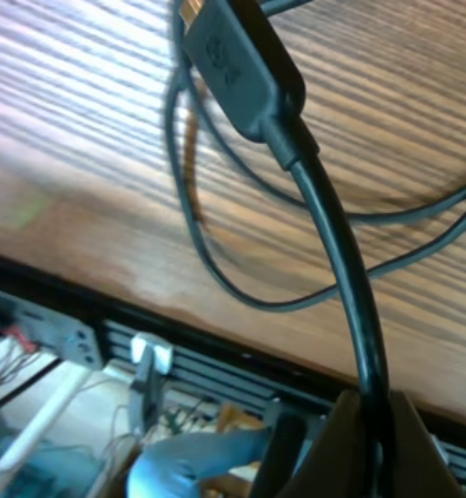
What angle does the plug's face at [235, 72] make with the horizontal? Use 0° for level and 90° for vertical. 32°
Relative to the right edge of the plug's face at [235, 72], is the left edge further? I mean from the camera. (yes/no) yes
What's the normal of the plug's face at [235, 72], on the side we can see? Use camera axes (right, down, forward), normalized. x=-0.81, y=0.29, z=-0.51
